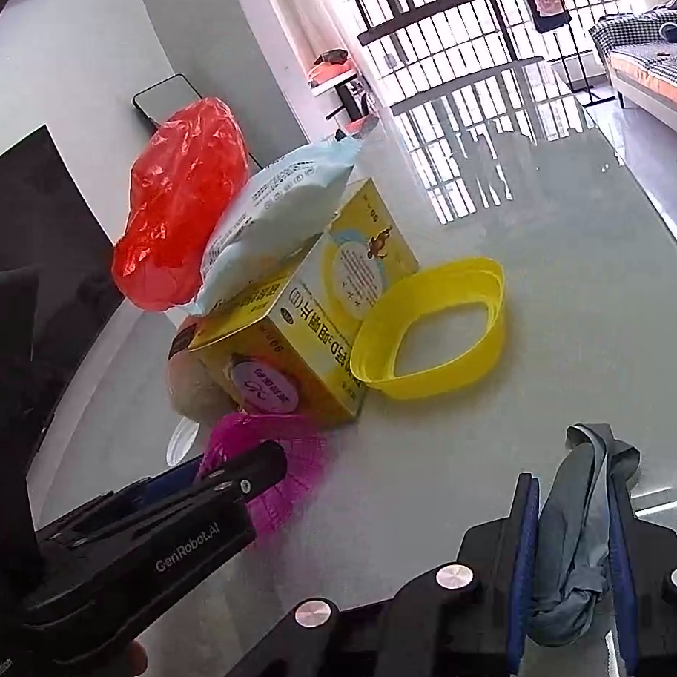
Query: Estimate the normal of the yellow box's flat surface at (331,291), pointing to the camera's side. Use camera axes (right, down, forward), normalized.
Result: x=0.73, y=-0.17, z=-0.66
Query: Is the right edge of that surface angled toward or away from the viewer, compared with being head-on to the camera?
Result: away from the viewer
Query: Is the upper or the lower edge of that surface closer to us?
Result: the lower edge
